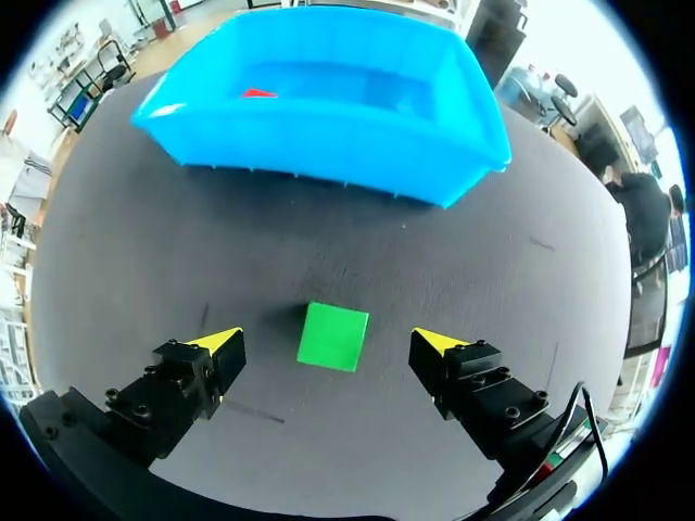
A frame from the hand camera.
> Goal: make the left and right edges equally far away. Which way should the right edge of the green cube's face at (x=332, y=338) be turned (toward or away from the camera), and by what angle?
Turn it toward the camera by 2°
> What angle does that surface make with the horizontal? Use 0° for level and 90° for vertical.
2°
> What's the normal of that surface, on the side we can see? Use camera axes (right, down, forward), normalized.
x=0.10, y=-0.17, z=-0.98
